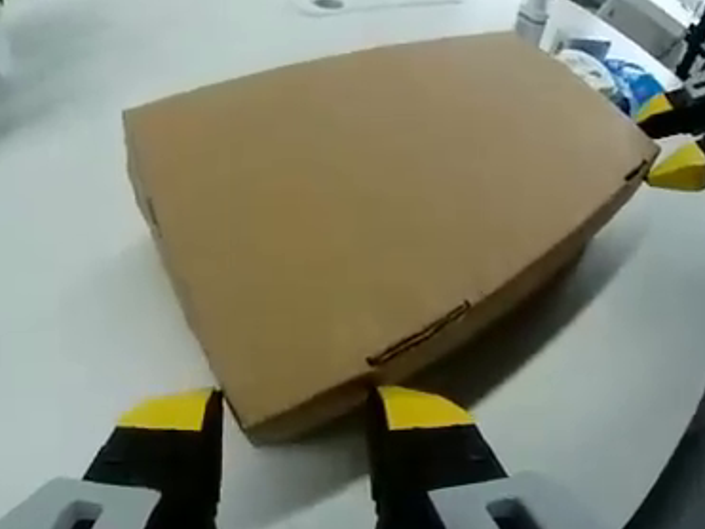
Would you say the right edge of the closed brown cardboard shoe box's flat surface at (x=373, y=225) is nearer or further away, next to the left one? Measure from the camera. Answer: Further away.
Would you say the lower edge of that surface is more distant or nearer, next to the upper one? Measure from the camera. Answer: Nearer.
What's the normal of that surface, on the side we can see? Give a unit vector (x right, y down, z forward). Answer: [0.15, -0.53, -0.84]
